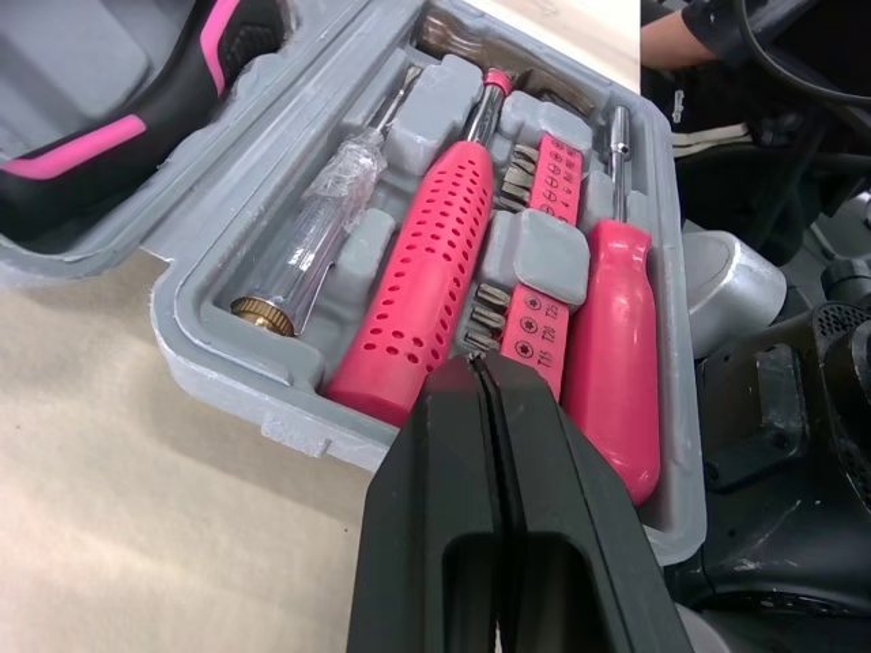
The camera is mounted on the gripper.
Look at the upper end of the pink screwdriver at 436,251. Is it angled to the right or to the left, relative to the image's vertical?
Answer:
right
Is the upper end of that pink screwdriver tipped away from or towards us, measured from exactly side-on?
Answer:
away
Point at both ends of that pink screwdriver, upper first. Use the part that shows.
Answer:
501,71 and 375,417
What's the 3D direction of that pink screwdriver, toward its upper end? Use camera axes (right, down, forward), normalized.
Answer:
(0.23, -0.73, 0.64)
